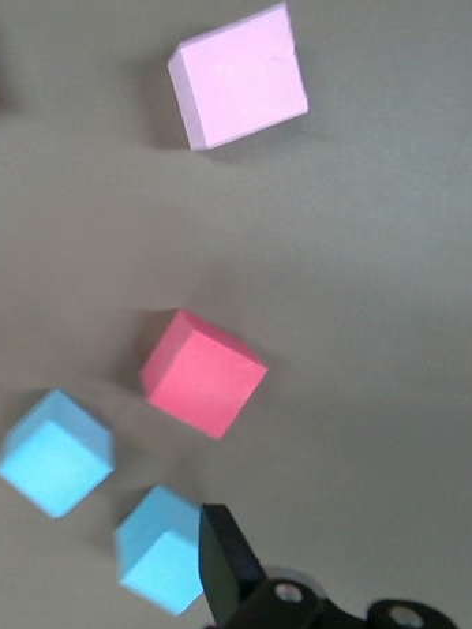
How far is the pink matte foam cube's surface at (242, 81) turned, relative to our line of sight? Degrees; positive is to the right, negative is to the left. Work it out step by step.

Normal (right, down, forward): x=0.26, y=0.25, z=-0.93
Result: 15

